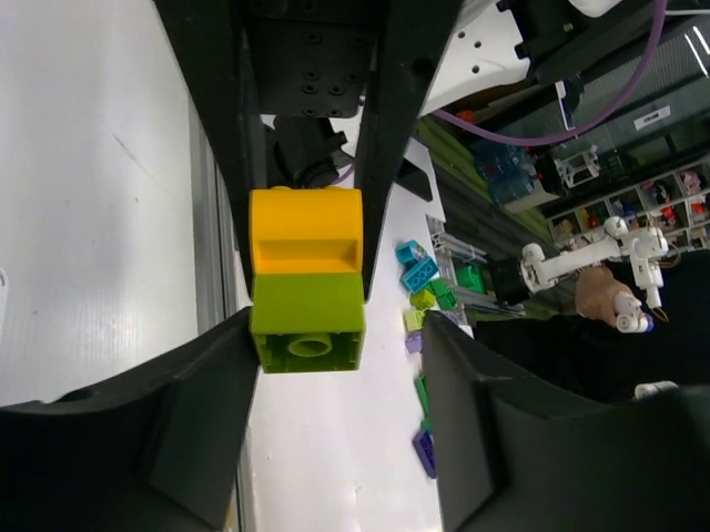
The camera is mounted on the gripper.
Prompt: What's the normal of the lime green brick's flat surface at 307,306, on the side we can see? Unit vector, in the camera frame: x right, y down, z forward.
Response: [0.07, -0.52, -0.85]

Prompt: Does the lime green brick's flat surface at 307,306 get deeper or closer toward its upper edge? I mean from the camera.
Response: Deeper

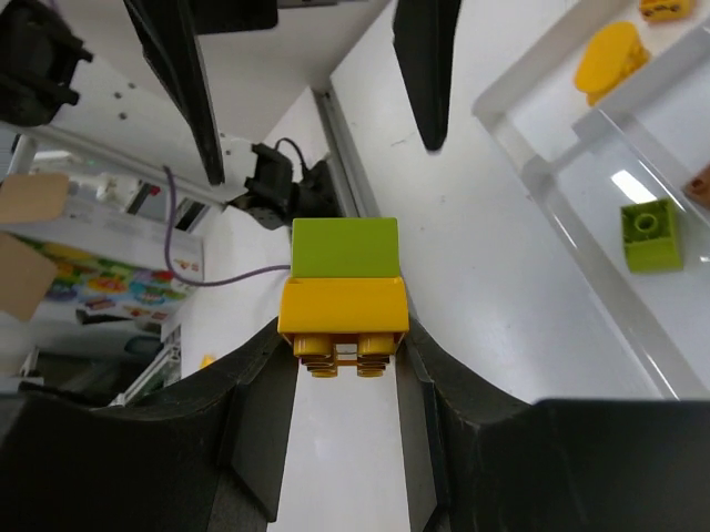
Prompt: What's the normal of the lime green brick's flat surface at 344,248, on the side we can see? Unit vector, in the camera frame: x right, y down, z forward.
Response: [-0.01, -0.38, -0.93]

